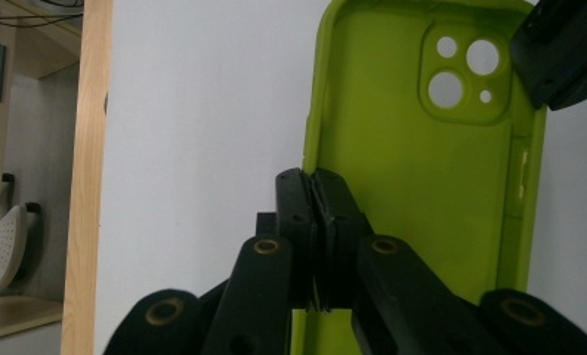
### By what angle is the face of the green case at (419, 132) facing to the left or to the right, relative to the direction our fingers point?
0 degrees.

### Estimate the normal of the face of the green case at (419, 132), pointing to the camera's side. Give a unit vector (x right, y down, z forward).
x=0.06, y=0.03, z=-1.00

